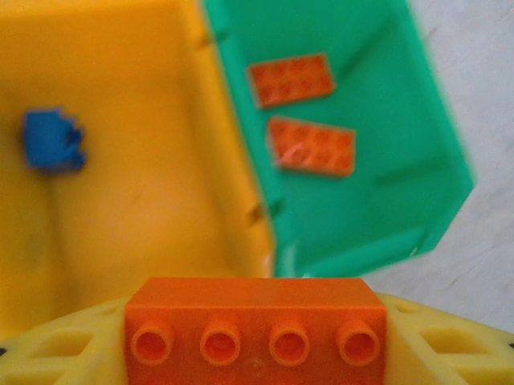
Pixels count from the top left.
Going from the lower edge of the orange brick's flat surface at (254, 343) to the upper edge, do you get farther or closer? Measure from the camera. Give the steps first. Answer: Normal (right, down, forward): [0.03, 0.10, -1.00]
Result: closer
